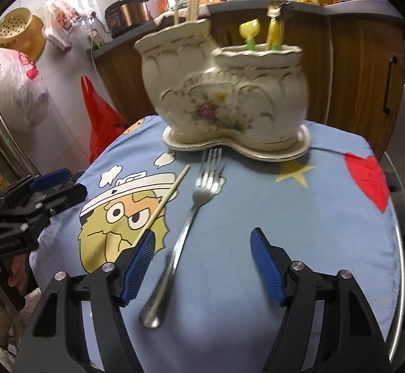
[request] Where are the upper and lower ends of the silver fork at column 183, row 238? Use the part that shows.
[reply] column 220, row 148 and column 146, row 327
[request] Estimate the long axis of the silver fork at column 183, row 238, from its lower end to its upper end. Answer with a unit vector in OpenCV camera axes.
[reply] x=0.32, y=-0.75, z=0.57
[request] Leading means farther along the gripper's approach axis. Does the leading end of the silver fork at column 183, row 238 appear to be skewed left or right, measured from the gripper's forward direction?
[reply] right
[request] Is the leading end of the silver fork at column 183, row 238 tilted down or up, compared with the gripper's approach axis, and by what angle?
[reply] up by 39°
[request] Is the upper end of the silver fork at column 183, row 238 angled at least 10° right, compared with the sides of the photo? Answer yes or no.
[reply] yes
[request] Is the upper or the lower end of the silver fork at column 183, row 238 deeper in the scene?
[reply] upper
